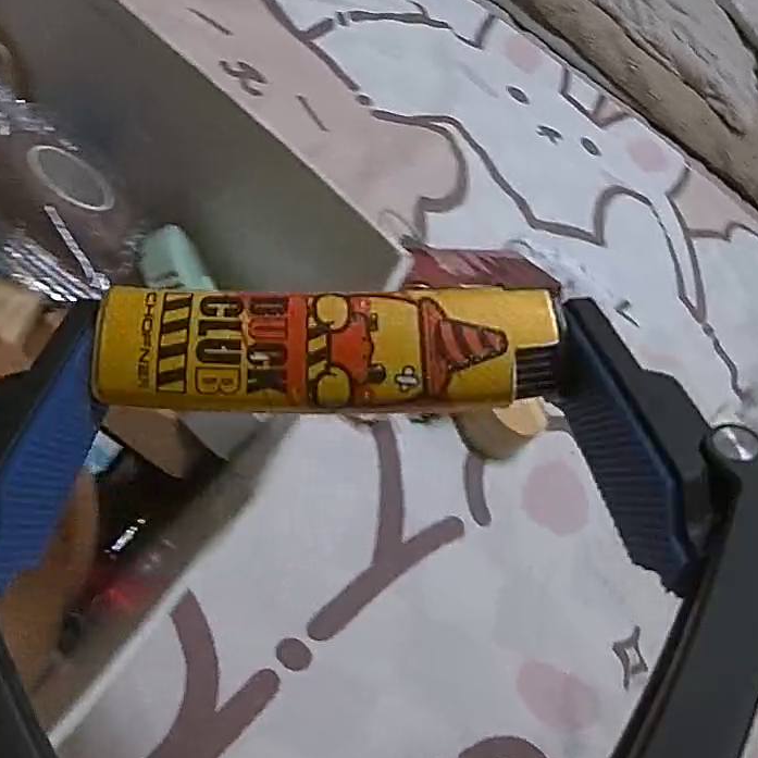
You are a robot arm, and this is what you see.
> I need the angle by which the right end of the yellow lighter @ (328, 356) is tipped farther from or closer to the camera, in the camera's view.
farther by 2 deg
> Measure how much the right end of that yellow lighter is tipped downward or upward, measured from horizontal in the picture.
up by 2 deg
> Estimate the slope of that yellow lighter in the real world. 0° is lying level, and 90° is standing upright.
24 deg
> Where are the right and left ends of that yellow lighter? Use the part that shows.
(565, 340) and (90, 353)
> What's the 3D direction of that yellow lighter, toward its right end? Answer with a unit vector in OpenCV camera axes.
(0.99, -0.04, 0.10)
